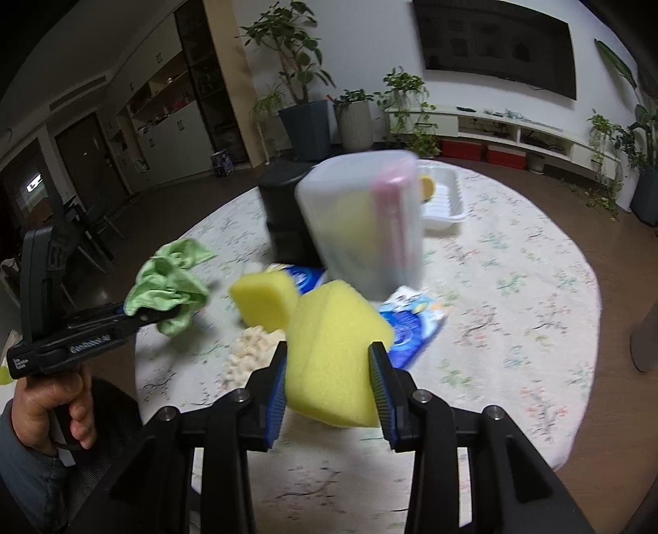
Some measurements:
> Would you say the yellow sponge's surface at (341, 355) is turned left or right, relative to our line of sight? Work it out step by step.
Normal (right, down, forward): (0.56, -0.57, -0.61)
Result: Right
